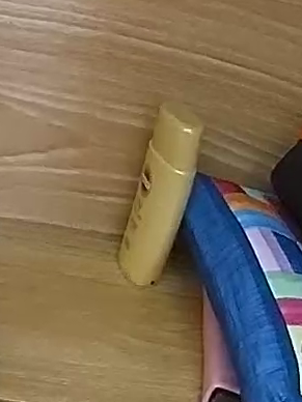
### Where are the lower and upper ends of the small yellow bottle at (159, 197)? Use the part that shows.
(131, 283) and (182, 109)

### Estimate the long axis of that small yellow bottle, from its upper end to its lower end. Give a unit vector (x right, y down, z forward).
(-0.29, 0.86, 0.42)

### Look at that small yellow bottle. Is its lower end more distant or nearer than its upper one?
More distant.

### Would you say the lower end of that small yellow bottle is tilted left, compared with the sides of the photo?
Yes.

